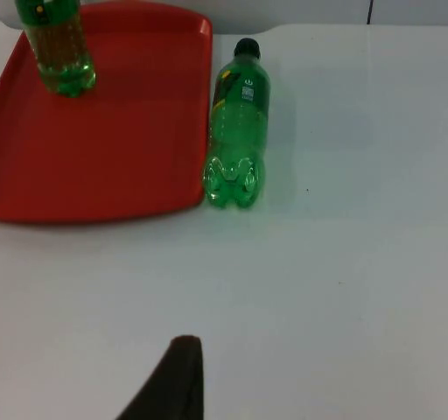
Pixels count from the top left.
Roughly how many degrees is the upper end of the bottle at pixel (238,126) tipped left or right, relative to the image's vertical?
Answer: right by 4°
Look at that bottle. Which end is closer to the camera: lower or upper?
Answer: lower
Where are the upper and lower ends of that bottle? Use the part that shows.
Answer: (244,38) and (232,207)
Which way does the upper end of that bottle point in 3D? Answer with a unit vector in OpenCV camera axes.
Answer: [0.07, -0.81, 0.58]
